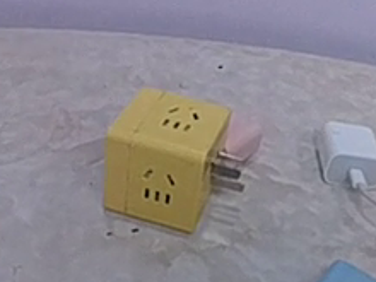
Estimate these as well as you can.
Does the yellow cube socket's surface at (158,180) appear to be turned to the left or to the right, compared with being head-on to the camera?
left
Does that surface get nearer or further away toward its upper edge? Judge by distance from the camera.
nearer
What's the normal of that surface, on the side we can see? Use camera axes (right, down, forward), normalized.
[-0.30, 0.50, -0.81]
